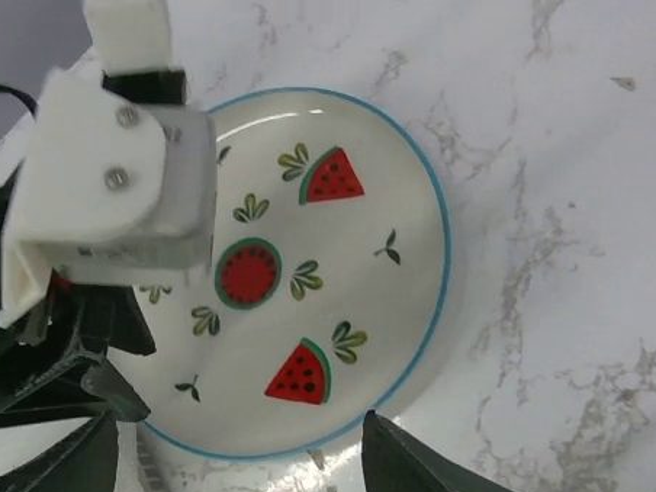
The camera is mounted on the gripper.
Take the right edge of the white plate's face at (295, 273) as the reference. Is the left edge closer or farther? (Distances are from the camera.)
farther
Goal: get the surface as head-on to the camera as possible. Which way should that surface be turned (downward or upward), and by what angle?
turn it down by 20 degrees
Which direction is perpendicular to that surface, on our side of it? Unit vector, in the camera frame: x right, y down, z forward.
(-0.28, -0.36, -0.89)
